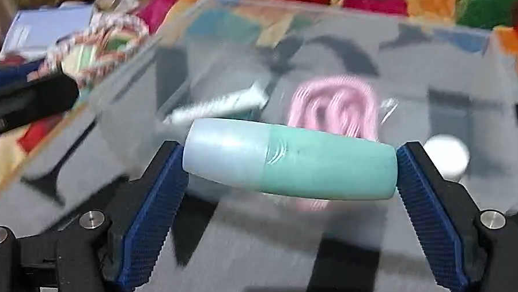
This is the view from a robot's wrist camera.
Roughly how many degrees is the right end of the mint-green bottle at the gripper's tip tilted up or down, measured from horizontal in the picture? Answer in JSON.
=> {"direction": "down", "degrees": 7}
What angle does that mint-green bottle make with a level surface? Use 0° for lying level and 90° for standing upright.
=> 9°
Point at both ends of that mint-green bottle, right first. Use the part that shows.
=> x=398, y=174 and x=184, y=146
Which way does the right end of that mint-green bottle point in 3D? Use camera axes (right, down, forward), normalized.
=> (0.99, 0.14, -0.07)
